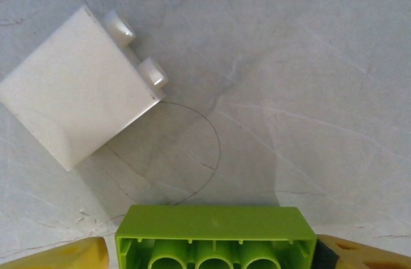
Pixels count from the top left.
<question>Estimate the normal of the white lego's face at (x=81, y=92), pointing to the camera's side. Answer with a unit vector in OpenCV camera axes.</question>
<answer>x=0.01, y=0.24, z=-0.97</answer>
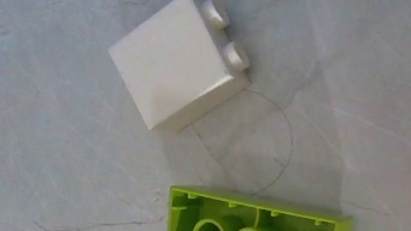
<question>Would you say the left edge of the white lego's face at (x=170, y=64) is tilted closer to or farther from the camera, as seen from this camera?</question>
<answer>farther</answer>
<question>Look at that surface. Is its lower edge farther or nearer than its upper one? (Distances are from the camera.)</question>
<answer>nearer</answer>
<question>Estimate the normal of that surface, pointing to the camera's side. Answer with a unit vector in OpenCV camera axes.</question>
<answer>x=-0.52, y=-0.09, z=-0.85</answer>
